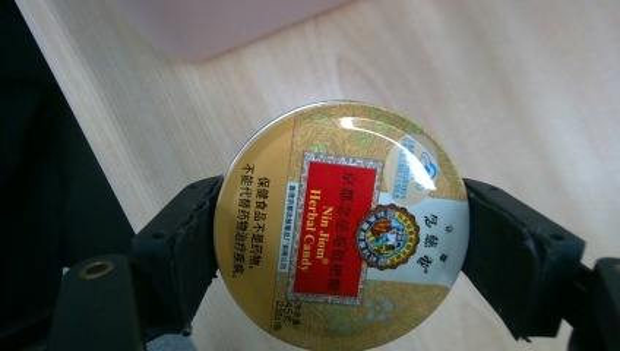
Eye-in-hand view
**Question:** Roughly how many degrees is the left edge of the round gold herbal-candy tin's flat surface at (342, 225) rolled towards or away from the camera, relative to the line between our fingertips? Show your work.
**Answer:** Normal (right, down, forward): x=0.03, y=0.12, z=-0.99
Line between the fingertips: x=1.00, y=0.01, z=0.01
Result: 1 deg towards

